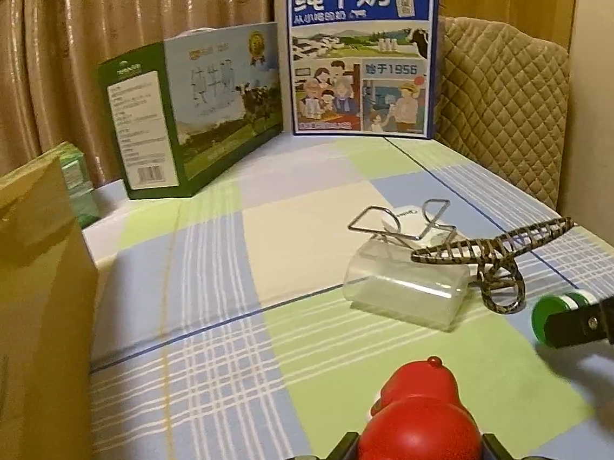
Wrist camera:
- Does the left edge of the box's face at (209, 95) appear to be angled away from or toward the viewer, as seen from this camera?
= toward
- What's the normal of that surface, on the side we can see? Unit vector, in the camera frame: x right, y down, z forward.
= [0.92, 0.07, -0.39]
